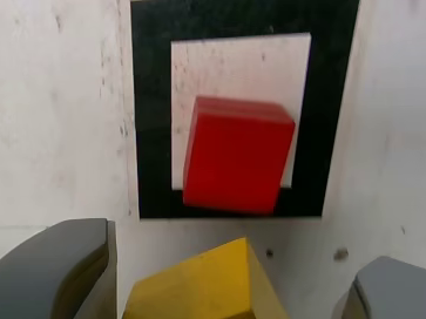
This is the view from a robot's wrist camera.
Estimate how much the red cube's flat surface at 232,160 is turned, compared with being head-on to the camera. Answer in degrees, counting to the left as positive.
-3
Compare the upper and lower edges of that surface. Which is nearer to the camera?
the upper edge
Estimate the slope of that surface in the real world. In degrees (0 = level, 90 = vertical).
3°
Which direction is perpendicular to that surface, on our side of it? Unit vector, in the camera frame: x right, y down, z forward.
[0.02, 0.30, -0.95]
